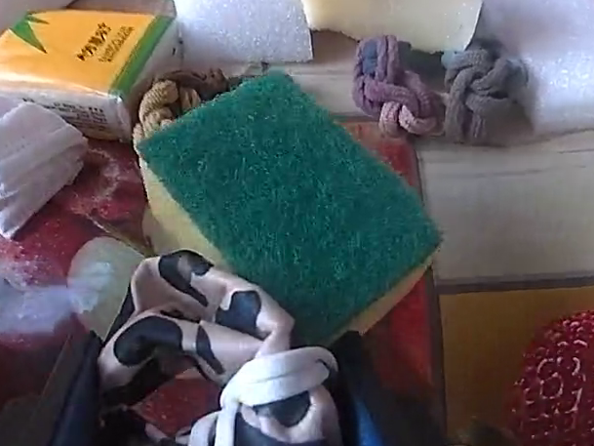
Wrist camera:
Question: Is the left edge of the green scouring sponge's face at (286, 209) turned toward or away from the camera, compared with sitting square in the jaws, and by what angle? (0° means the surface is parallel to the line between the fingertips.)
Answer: Away by 4 degrees.

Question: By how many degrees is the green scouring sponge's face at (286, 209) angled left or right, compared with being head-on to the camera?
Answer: Right by 2 degrees.

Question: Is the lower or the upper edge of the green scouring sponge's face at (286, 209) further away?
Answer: Upper.

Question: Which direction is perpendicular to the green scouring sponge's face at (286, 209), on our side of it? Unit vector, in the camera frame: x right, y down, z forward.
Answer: [0.05, -0.48, -0.88]

